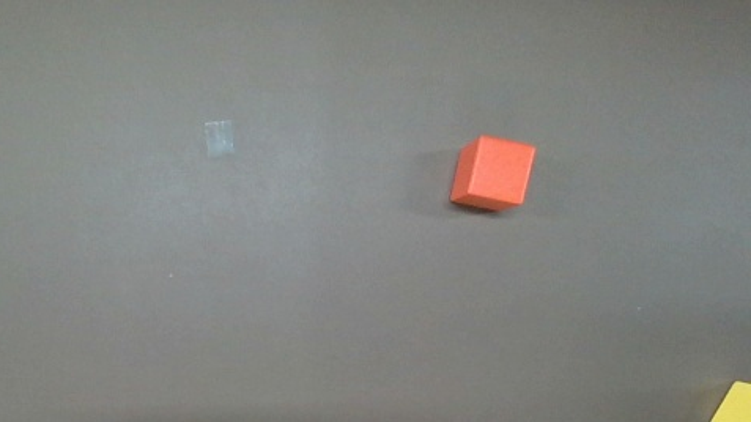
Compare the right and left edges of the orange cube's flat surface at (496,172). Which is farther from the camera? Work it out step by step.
Normal (right, down, forward): (0.22, -0.07, -0.97)
Result: Right.
